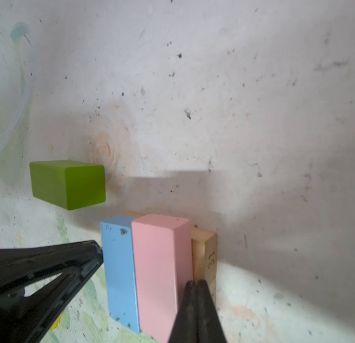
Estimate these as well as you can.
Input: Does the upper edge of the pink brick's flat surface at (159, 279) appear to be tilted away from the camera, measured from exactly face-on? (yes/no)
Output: No
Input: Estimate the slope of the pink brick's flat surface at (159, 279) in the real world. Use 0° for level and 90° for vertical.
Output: 2 degrees
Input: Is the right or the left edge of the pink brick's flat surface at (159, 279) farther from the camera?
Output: The left edge
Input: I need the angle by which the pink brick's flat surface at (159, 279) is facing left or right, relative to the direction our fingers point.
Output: Left by 31 degrees
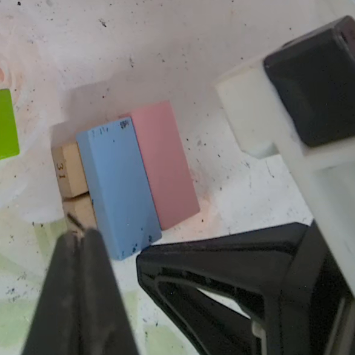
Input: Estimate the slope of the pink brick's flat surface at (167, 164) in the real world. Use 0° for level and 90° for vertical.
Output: 0 degrees
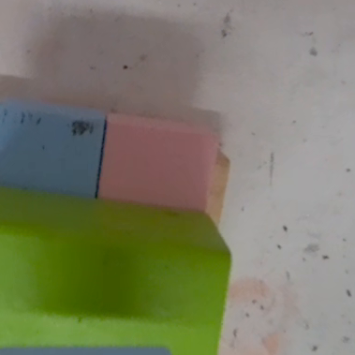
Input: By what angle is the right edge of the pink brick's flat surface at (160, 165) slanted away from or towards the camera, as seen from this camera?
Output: Away from the camera by 6 degrees
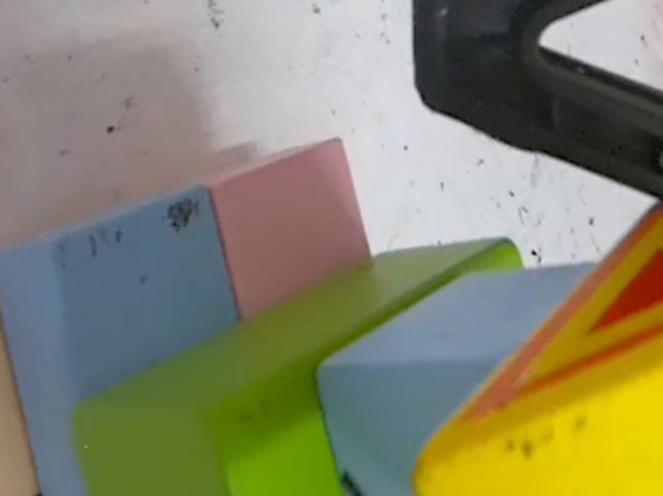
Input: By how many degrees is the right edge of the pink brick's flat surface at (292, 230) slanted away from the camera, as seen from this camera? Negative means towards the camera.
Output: 41
